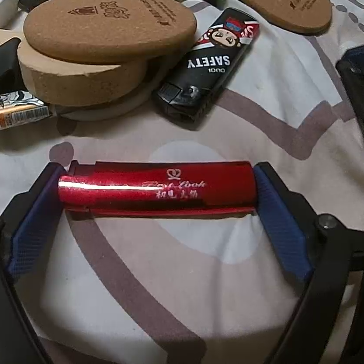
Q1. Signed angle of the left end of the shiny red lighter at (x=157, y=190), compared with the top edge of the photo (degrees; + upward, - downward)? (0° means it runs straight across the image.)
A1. 1

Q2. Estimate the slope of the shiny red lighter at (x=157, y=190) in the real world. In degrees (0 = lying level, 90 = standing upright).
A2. 2°

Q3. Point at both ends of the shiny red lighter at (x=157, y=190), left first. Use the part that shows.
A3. (x=58, y=185) and (x=255, y=187)

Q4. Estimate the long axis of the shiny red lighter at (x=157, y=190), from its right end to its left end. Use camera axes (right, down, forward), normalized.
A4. x=-1.00, y=0.00, z=-0.09

